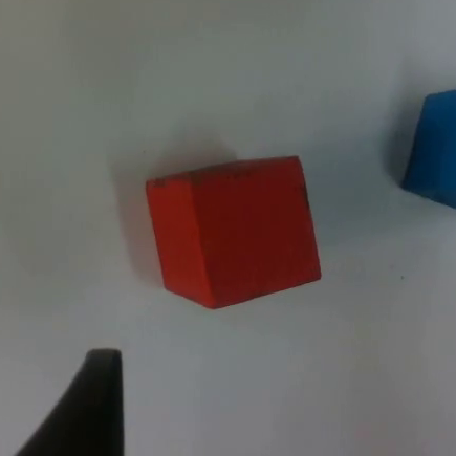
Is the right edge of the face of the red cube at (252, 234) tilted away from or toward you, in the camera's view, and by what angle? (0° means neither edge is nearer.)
Away from me by 27 degrees.
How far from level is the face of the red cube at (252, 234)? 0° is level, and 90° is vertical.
1 degree.
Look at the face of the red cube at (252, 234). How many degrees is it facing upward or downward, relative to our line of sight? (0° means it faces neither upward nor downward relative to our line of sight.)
Downward by 2 degrees.
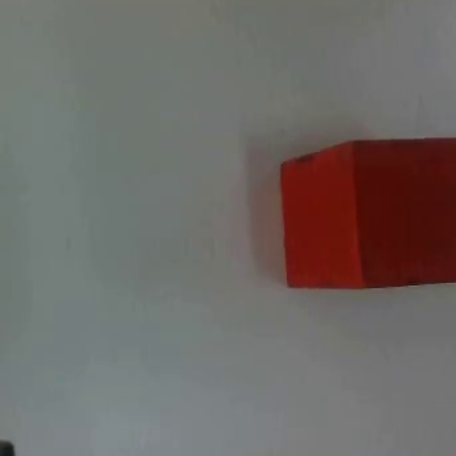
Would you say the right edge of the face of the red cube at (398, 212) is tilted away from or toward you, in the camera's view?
Away from me.
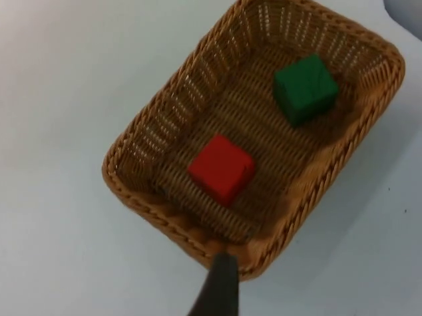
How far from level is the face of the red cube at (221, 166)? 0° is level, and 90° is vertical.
1 degree.
